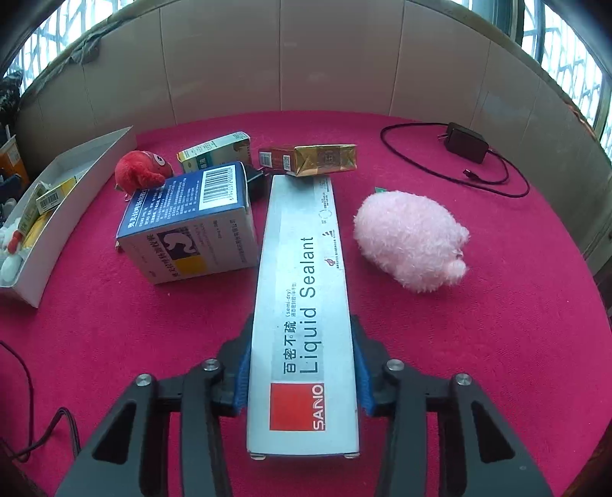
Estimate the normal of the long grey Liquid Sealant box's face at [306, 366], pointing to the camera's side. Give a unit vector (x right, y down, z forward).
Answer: [-0.02, -0.69, -0.72]
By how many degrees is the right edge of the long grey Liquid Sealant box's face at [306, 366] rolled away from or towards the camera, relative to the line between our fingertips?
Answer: 2° towards.
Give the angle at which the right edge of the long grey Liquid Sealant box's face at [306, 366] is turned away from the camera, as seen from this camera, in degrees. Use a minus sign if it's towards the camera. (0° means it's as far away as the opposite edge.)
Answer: -1
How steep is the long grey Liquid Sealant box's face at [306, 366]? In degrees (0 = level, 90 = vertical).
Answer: 5°.
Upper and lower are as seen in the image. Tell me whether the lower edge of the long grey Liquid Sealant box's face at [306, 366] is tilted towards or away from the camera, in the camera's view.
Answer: Towards.
